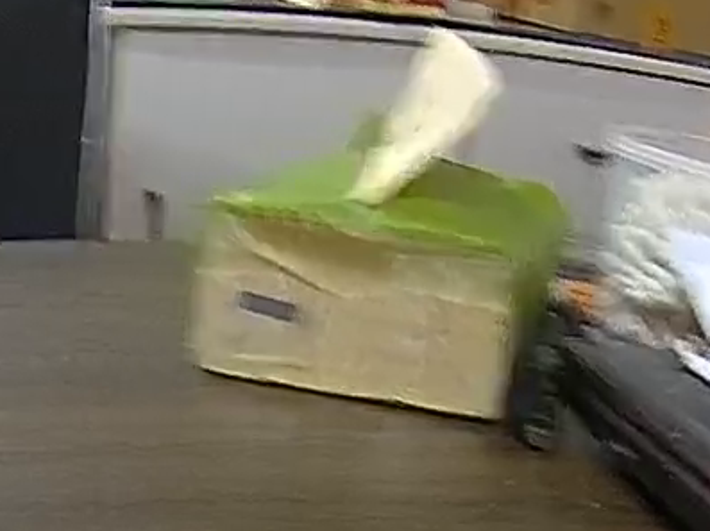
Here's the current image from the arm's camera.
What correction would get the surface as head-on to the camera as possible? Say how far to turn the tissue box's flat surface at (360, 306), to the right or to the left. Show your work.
Normal (right, down, forward): (-0.20, 0.06, -0.98)
Result: turn it 11° to the right
